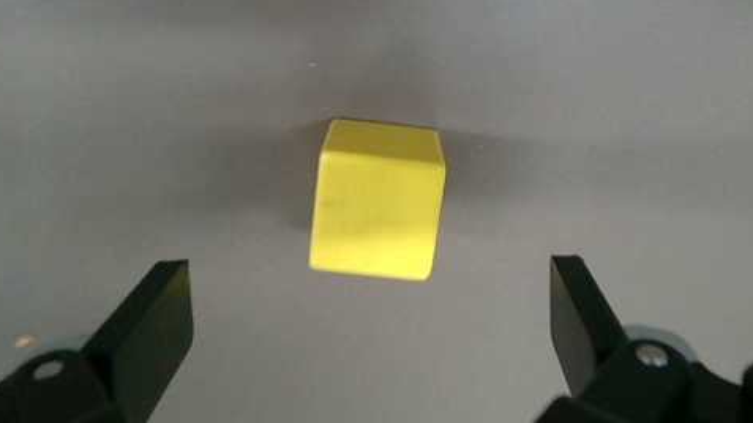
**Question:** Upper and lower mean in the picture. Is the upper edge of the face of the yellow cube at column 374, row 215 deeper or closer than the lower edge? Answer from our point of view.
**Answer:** Closer

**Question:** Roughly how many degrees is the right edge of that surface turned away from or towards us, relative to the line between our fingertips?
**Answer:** 0 deg

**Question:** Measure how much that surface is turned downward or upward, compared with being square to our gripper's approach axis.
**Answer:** 2 deg down

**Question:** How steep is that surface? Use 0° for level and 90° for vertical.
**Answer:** 1 deg

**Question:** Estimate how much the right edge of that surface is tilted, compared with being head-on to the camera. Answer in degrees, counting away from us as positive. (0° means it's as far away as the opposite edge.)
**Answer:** -3

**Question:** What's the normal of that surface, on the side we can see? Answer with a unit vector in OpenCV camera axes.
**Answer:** (-0.04, 0.40, -0.92)

